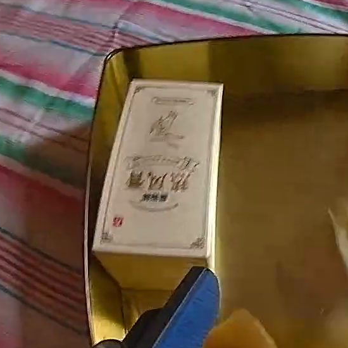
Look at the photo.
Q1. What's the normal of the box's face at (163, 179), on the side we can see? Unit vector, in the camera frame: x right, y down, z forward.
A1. x=-0.11, y=-0.52, z=-0.85

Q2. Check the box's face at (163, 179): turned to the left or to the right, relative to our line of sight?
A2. Left

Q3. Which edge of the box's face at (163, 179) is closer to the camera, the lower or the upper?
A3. Lower

